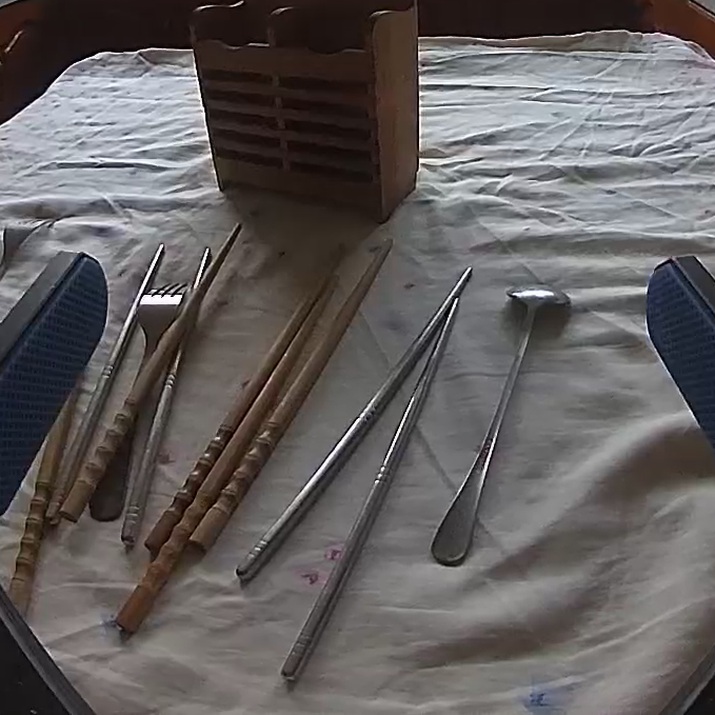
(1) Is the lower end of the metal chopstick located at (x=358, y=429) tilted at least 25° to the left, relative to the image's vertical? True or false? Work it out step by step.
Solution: Ends: lower (x=237, y=579); upper (x=471, y=268)
Result: True.
